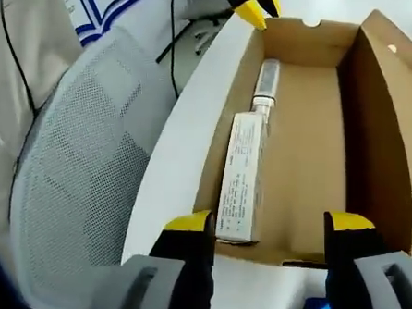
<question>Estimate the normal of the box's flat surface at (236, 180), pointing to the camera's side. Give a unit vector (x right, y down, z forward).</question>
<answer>x=-0.31, y=-0.43, z=-0.85</answer>
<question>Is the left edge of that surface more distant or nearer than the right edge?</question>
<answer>more distant</answer>
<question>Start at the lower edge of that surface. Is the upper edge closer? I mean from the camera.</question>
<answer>nope</answer>
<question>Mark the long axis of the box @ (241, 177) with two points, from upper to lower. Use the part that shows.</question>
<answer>(251, 112) and (233, 243)</answer>
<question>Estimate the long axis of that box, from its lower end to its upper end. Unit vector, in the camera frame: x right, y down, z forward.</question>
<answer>x=0.23, y=-0.90, z=0.37</answer>
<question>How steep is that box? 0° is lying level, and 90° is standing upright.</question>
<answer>0 degrees</answer>
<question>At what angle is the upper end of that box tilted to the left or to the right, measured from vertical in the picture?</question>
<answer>8 degrees to the right</answer>
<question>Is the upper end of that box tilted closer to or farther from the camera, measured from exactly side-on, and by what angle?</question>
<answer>20 degrees farther from the camera</answer>
